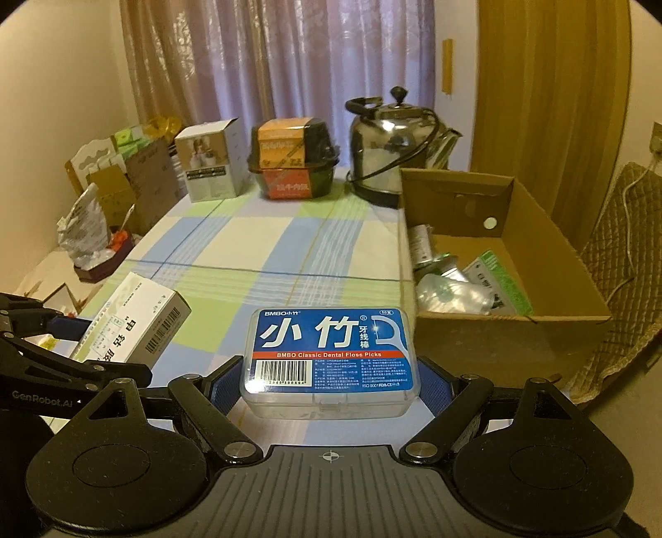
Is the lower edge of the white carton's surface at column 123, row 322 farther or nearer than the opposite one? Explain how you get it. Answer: Normal (right, down, forward): x=-0.17, y=-0.65, z=-0.74
Result: nearer
